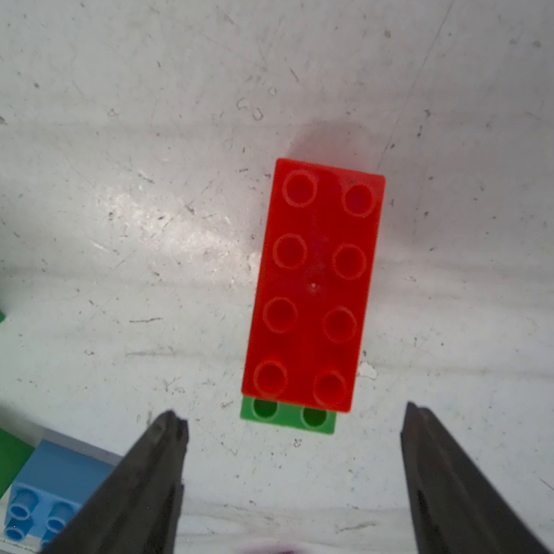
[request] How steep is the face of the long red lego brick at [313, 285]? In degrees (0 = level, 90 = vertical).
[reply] 12 degrees.
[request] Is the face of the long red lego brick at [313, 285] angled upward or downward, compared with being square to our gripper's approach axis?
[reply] Upward.
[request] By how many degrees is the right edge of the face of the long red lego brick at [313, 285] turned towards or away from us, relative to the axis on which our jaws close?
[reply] Towards us by 2 degrees.
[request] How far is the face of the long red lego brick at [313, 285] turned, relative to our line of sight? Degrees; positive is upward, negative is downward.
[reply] -19
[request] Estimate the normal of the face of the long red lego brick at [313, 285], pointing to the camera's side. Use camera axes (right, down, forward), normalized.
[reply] x=-0.08, y=0.30, z=-0.95
